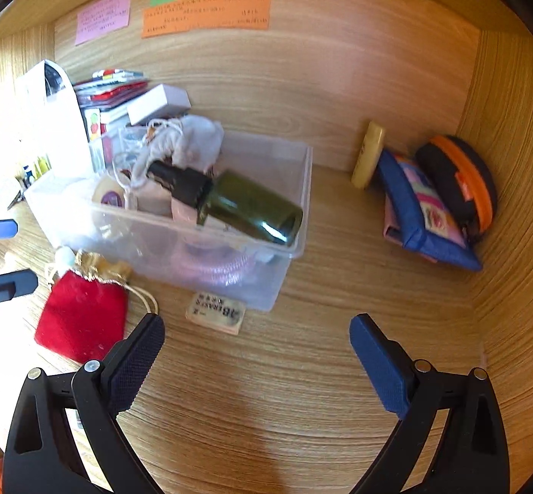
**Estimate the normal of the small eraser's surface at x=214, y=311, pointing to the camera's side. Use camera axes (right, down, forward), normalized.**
[0.11, -0.67, -0.73]

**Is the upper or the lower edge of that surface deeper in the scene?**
Upper.

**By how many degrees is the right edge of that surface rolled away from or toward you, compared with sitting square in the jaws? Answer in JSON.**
{"direction": "away", "degrees": 4}

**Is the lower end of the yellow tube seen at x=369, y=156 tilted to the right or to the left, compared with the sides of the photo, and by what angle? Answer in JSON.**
{"direction": "left", "degrees": 16}

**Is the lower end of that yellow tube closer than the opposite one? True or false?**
False.

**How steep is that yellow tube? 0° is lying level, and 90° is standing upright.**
88 degrees.

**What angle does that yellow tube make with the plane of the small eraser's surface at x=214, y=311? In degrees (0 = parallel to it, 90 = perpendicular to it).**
87 degrees.

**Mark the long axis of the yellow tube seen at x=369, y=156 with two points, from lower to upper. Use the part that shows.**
x=358, y=189 and x=378, y=122

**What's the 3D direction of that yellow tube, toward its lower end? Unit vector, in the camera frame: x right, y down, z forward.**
[-0.07, 0.71, 0.71]

